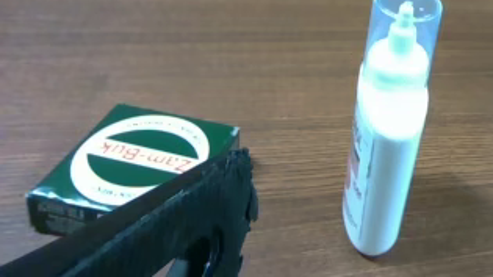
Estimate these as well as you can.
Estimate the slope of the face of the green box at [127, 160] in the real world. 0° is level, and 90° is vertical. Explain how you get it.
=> Normal (right, down, forward): x=-0.02, y=-0.67, z=-0.74
Up: x=-0.03, y=-0.69, z=-0.72
Result: 1°.
